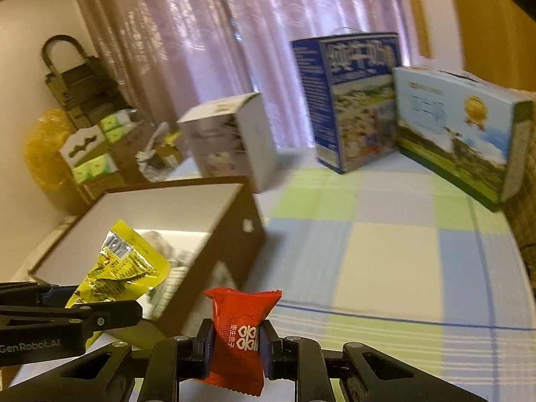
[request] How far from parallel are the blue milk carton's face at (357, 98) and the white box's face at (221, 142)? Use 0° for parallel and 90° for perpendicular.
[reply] 47°
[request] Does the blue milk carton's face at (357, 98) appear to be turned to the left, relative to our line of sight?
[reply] no
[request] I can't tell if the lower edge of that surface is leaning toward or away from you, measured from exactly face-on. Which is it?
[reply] away
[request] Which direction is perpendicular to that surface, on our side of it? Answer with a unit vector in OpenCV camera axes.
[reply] x=0.43, y=0.42, z=-0.80
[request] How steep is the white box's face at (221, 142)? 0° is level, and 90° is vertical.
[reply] 90°
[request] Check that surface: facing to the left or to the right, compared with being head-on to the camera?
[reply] left
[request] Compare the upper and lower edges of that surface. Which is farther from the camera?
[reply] lower
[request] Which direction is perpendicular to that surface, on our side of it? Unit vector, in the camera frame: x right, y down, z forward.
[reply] x=-0.35, y=0.59, z=-0.73
